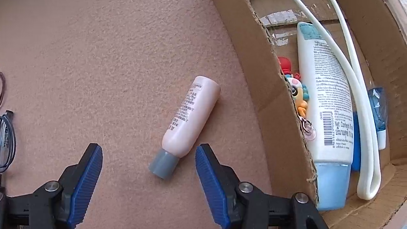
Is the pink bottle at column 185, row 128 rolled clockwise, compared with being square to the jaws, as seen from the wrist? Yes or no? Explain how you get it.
Ends: upper column 212, row 80; lower column 156, row 176
Axis, lower to upper (right, down, forward): (0.48, -0.87, 0.10)
Fingers: (-0.26, -0.34, 0.90)
Result: Yes

